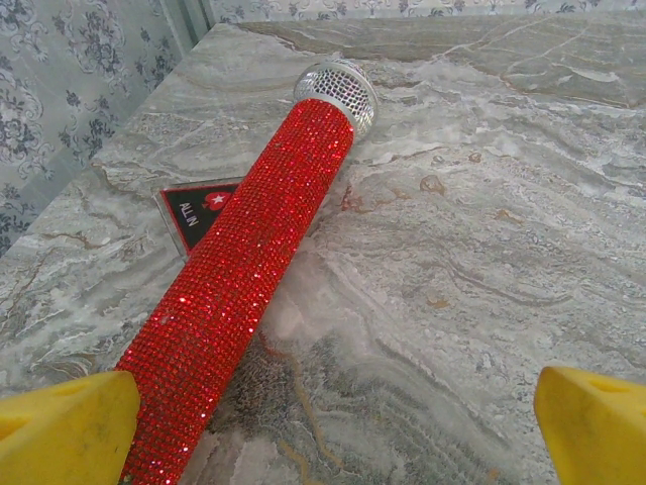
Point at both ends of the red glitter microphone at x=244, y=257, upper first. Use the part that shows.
x=356, y=66 and x=116, y=480

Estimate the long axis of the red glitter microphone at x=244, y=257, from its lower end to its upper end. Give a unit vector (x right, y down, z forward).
[0.36, -0.77, 0.52]

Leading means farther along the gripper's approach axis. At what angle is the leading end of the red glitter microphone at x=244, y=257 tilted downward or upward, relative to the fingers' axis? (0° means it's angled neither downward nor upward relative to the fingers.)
30 deg up

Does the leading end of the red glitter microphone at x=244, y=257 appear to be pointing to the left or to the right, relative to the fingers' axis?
right

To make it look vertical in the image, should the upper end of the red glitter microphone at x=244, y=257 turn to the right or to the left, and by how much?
turn it 30 deg left

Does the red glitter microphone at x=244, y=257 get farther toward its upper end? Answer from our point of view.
yes

